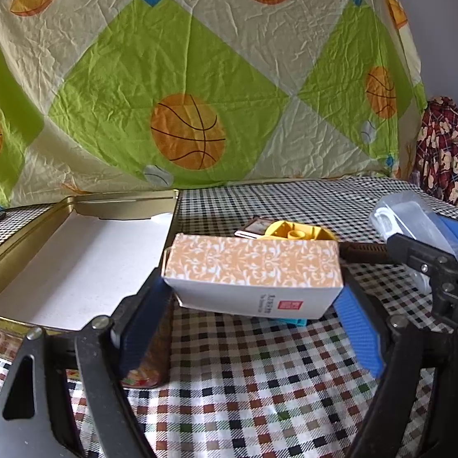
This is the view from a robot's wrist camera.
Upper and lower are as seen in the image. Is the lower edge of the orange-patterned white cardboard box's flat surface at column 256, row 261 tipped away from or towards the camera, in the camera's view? Towards.
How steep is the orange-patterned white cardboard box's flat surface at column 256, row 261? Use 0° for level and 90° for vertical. 26°.
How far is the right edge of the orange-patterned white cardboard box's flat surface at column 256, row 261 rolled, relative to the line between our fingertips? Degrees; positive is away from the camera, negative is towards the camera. 0
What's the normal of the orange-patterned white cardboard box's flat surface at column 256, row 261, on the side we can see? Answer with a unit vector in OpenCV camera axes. x=-0.04, y=-0.64, z=-0.77
